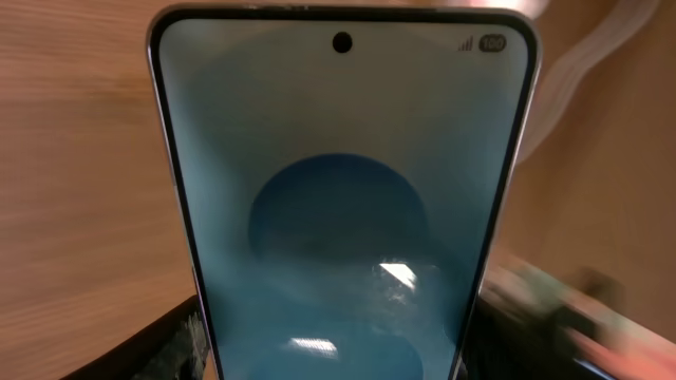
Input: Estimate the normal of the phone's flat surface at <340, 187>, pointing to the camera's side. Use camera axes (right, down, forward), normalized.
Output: [-0.01, 0.40, -0.91]
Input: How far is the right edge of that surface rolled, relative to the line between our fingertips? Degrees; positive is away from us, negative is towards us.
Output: 0
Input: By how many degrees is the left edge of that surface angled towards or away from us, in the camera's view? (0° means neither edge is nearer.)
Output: 0 degrees
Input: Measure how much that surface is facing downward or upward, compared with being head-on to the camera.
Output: down by 23 degrees
